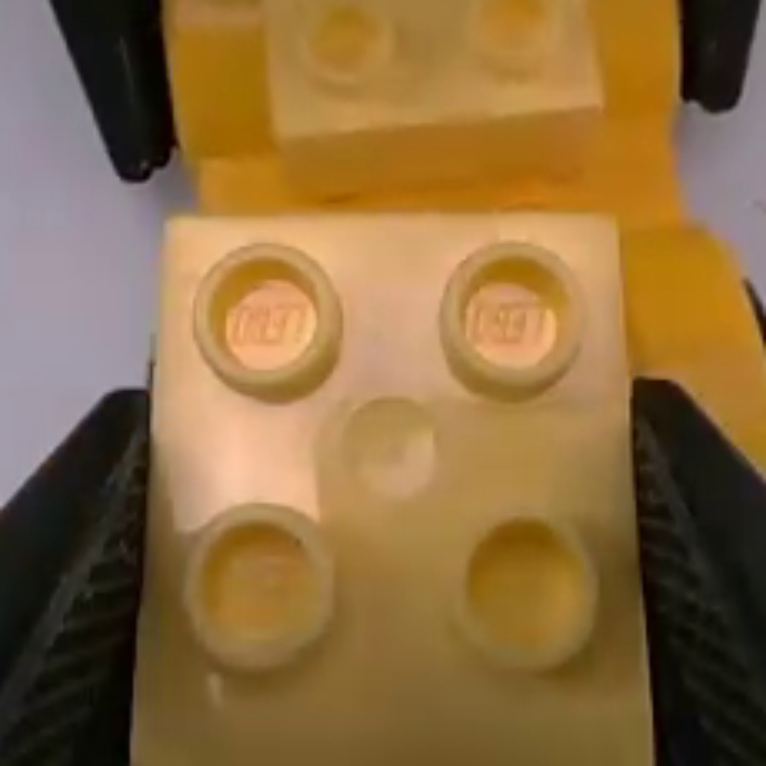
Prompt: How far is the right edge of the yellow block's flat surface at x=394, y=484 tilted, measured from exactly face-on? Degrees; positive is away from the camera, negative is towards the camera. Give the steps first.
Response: Normal (right, down, forward): [-0.02, -0.14, -0.99]
Result: -1

